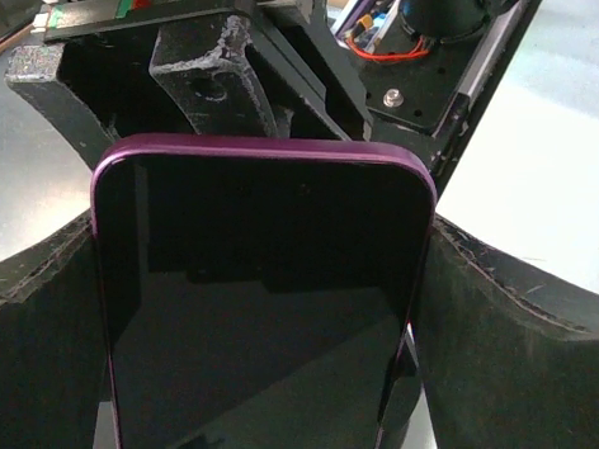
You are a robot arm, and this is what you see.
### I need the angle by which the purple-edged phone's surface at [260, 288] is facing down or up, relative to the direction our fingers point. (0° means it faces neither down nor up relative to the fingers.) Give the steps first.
Normal (right, down, forward): x=0.05, y=0.51, z=-0.86
Fingers: x=-0.03, y=-0.86, z=0.52
Result: Up by 28 deg

